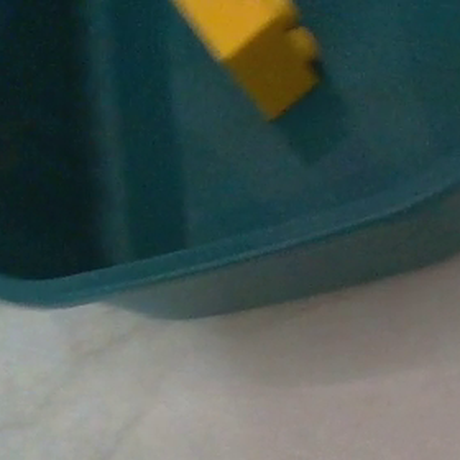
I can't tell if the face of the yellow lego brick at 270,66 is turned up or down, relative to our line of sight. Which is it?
down

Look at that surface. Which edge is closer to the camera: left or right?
the left edge

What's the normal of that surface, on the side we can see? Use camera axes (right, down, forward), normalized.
[0.38, 0.76, -0.53]

